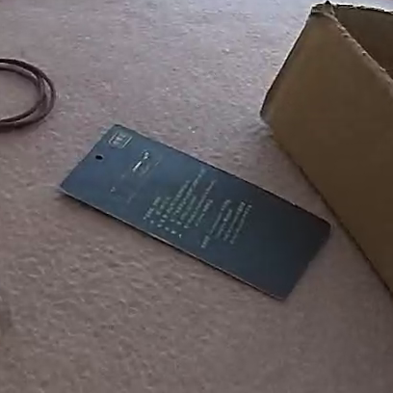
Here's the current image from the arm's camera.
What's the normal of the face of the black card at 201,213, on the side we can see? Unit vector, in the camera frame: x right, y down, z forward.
x=0.28, y=-0.67, z=-0.68
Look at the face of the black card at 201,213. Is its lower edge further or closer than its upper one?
closer
